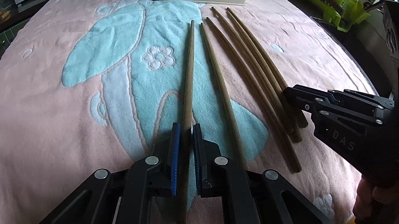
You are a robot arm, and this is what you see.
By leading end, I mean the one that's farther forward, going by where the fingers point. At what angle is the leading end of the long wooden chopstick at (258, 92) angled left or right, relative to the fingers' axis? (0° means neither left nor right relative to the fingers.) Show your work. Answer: Ends: upper (207, 16); lower (298, 172)
Axis, lower to upper (right, down, forward): [-0.31, -0.85, 0.42]
Fingers: [-0.08, -0.41, 0.91]
Result: Left by 19°.
